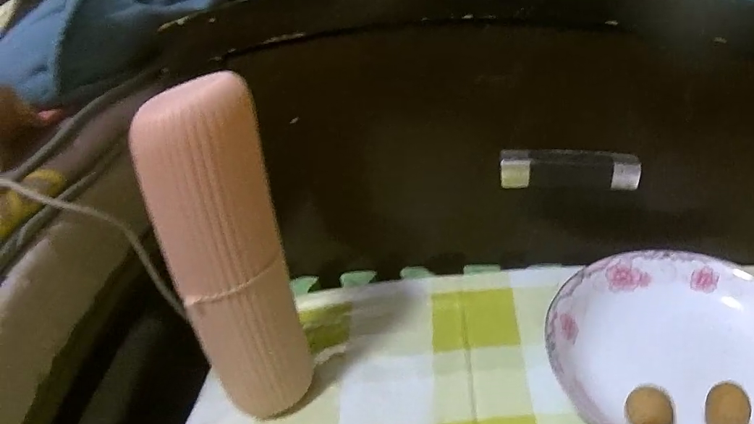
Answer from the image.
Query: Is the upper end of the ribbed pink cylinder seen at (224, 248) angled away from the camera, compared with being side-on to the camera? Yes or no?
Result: no
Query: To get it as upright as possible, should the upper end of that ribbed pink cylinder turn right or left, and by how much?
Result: turn it right by 1 degree
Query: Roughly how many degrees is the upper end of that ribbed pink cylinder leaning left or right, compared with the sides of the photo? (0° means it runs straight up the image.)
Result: left by 18 degrees
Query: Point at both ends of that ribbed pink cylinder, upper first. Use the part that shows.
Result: (183, 83) and (287, 410)
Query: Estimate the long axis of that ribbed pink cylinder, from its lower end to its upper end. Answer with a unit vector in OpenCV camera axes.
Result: x=-0.15, y=-0.88, z=-0.44
